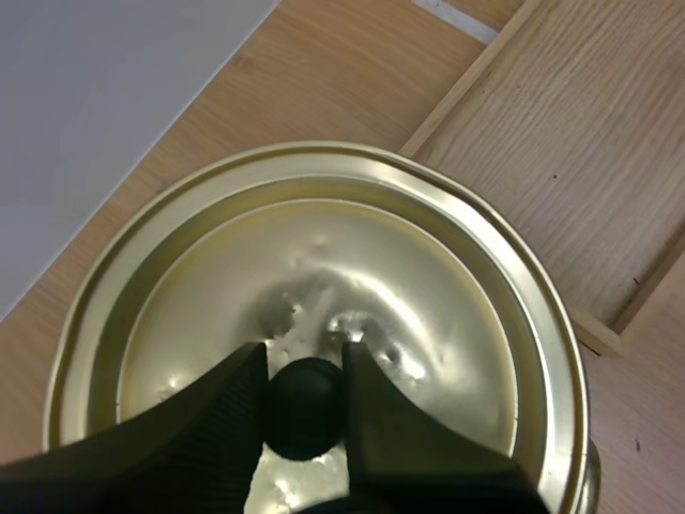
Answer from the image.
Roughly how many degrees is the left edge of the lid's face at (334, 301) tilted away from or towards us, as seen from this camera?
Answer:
2 degrees away from us.
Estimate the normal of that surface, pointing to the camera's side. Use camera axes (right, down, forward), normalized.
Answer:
x=-0.02, y=-0.09, z=-1.00
